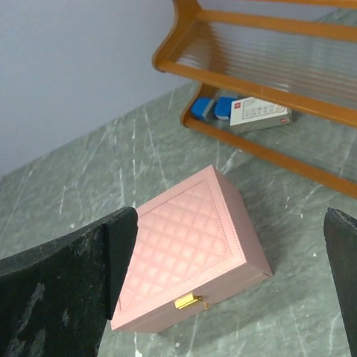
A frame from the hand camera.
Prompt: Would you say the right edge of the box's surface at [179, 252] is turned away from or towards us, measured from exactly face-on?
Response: towards us

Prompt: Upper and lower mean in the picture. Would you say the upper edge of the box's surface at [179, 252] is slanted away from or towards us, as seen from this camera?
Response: away from us

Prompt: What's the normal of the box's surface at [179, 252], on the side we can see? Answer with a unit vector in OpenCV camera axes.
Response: [-0.56, -0.40, -0.72]

